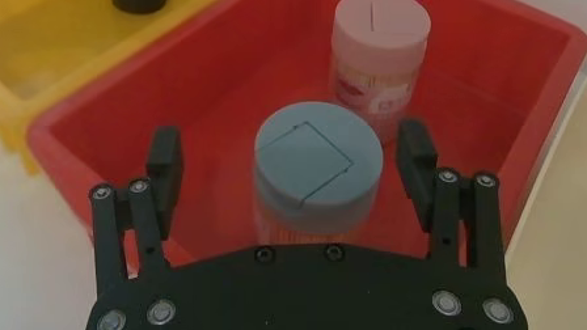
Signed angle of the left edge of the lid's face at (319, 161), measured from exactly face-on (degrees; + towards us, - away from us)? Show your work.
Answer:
Normal (right, down, forward): (0.07, -0.51, -0.86)
Result: 7
